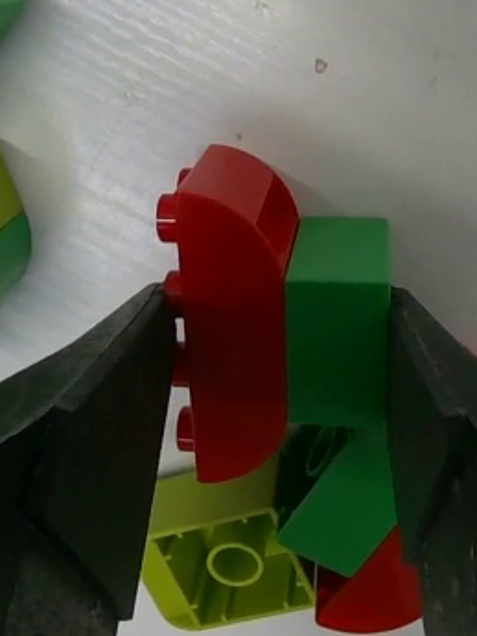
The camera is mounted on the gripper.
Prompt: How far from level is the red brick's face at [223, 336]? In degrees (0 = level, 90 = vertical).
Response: 2 deg

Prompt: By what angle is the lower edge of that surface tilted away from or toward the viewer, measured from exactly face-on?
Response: 32 deg away

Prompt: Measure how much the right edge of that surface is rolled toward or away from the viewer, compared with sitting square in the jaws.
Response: 5 deg toward

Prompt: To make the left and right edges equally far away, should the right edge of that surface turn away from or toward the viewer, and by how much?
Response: Turn it 13 deg away from the viewer

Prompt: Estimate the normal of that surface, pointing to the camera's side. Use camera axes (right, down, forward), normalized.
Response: (-0.18, 0.50, -0.85)

